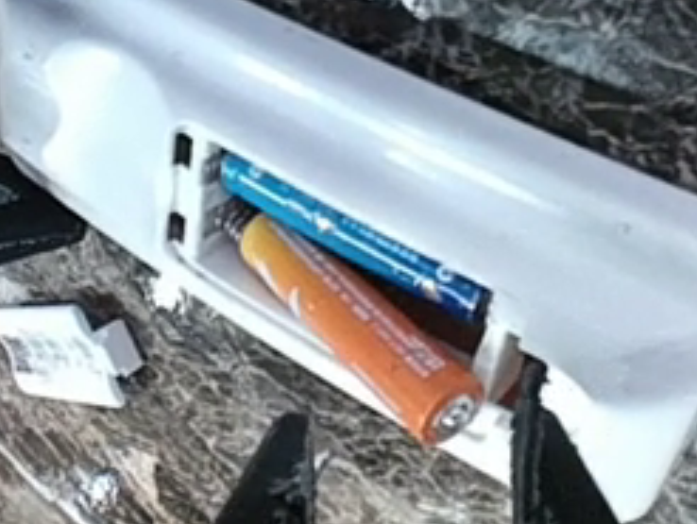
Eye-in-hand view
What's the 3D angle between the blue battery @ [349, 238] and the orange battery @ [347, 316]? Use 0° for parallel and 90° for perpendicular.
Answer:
12°
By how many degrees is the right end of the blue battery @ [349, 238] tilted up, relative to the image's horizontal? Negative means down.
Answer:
-28
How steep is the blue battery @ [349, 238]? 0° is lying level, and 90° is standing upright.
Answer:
1°
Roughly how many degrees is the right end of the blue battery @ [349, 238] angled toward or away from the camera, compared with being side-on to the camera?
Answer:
23° toward the camera
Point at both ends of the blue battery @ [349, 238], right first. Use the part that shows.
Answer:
[485, 308] and [216, 164]
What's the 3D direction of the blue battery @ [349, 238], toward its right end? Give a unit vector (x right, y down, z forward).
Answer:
[0.81, 0.45, -0.38]
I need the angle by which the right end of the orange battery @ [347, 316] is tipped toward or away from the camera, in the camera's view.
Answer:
22° toward the camera
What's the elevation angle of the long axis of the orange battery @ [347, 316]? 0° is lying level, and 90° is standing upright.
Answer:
7°
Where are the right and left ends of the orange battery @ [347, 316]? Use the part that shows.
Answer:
[468, 421] and [230, 208]
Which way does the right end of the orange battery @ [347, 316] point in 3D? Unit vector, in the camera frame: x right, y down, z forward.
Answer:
[0.69, 0.61, -0.40]
